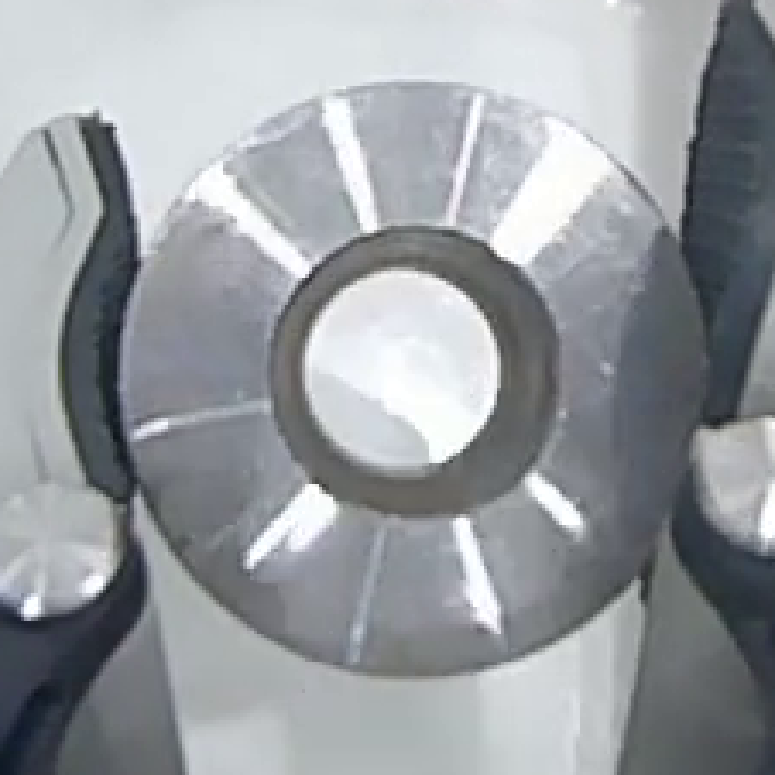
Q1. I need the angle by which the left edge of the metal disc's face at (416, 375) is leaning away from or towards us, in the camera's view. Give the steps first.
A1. Normal (right, down, forward): [0.00, -0.04, -1.00]
Result: 1° towards us

